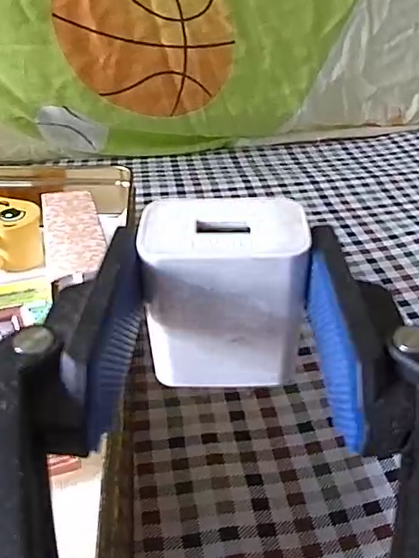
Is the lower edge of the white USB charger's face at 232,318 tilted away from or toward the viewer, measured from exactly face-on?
away from the viewer

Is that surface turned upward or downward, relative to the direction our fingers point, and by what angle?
6° downward

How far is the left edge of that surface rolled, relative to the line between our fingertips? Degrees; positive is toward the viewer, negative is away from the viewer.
1

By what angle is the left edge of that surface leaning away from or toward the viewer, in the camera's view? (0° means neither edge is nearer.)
3° toward the viewer

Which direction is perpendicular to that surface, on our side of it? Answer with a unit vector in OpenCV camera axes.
[0.00, 0.65, -0.76]

